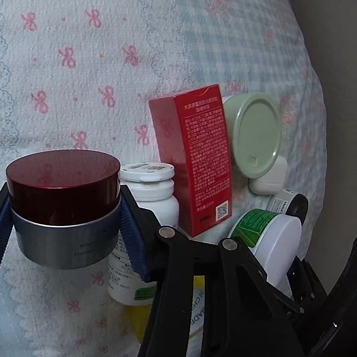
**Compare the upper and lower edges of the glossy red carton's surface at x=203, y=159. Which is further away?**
lower

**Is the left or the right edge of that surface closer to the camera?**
left

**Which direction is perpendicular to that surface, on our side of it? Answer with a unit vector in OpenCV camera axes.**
[0.51, 0.24, -0.83]

